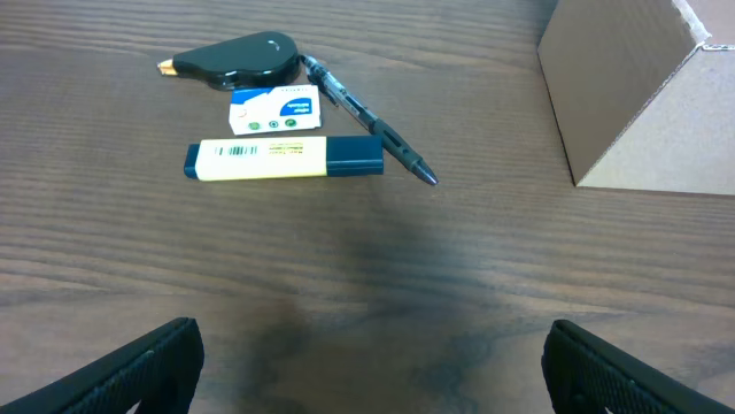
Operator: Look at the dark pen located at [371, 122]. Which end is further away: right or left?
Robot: Left
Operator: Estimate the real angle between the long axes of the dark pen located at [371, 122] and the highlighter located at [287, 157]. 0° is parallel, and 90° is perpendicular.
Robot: 51°
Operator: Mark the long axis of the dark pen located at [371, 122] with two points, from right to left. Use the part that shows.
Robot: [437, 182] and [299, 59]
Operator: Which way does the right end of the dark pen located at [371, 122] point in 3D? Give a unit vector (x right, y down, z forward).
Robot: x=0.64, y=0.66, z=-0.38
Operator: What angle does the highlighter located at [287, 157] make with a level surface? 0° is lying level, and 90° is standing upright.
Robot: 1°
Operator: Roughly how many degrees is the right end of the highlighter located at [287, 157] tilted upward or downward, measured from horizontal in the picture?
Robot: Up by 1°
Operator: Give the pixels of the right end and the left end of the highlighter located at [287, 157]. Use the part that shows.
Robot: [382, 156] and [183, 159]
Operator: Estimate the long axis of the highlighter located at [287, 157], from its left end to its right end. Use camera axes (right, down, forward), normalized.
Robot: x=1.00, y=-0.02, z=0.01
